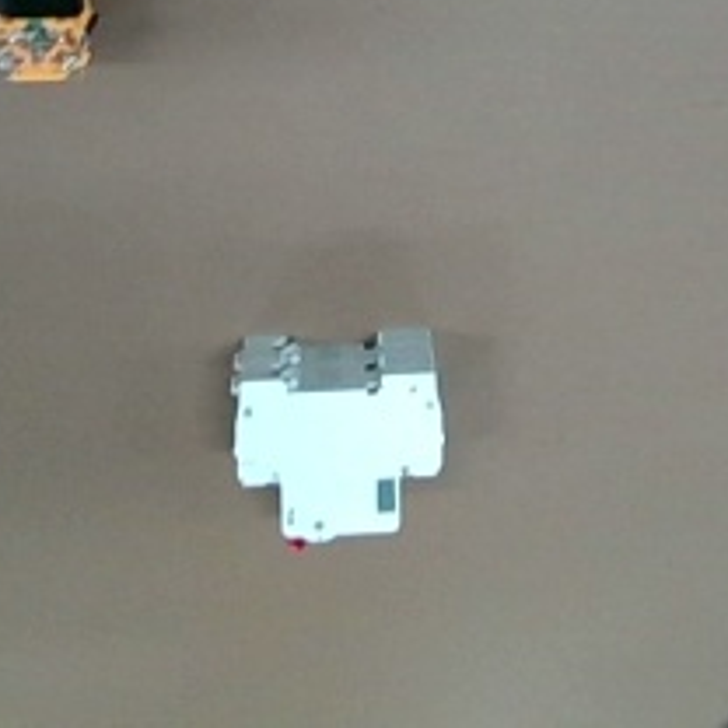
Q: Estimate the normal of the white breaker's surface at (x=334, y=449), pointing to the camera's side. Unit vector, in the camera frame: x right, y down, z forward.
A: x=0.03, y=0.49, z=-0.87
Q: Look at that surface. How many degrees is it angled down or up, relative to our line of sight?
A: down by 32°
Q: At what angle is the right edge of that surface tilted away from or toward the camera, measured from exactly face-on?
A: away from the camera by 1°
